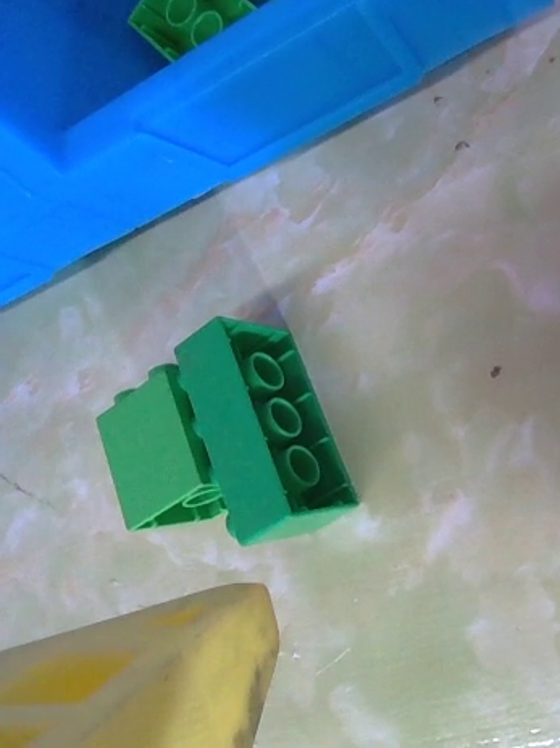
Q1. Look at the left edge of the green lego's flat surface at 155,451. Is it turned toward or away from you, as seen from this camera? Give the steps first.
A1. Normal (right, down, forward): x=-0.65, y=-0.09, z=-0.75
Result: away

